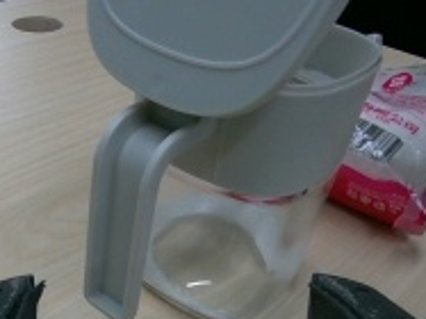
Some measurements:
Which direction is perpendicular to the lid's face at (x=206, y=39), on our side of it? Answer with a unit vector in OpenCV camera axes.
x=-0.49, y=0.23, z=-0.84
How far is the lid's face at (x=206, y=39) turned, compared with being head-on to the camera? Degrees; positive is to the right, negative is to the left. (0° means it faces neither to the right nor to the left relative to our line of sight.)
-30
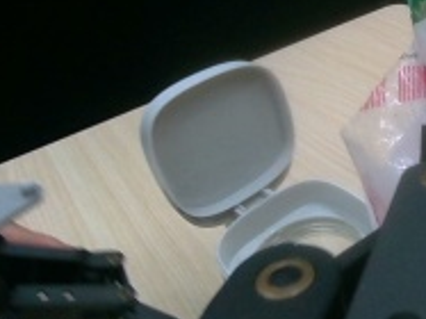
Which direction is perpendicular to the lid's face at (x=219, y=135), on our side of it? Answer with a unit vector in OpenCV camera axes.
x=0.49, y=0.42, z=-0.76
